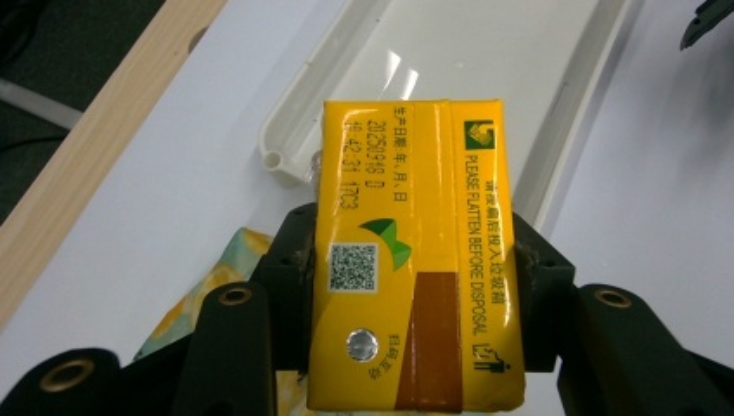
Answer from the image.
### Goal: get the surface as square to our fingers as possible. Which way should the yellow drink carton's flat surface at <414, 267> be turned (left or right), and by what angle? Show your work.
Normal (right, down, forward): (-0.04, -0.28, -0.96)
Fingers: (0.00, -0.32, 0.95)
Result: Turn it right by 3°

